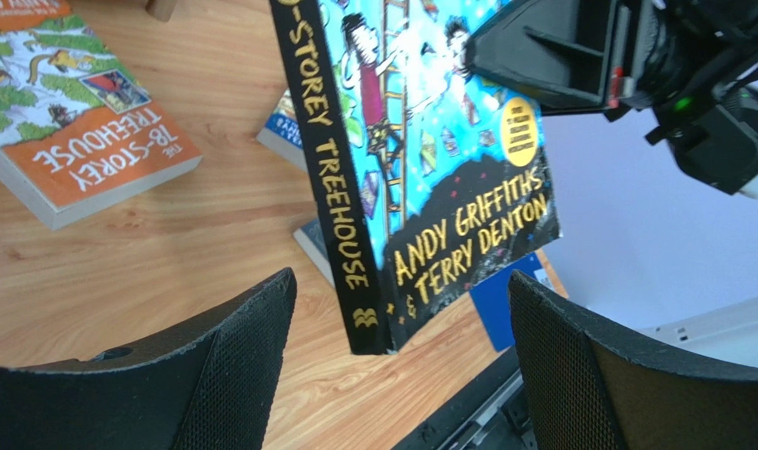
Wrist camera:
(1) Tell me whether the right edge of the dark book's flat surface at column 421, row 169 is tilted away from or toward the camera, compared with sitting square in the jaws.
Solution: Away
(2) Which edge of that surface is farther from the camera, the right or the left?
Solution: Right
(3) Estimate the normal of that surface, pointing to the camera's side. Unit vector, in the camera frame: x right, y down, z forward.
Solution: (0.66, -0.03, -0.75)
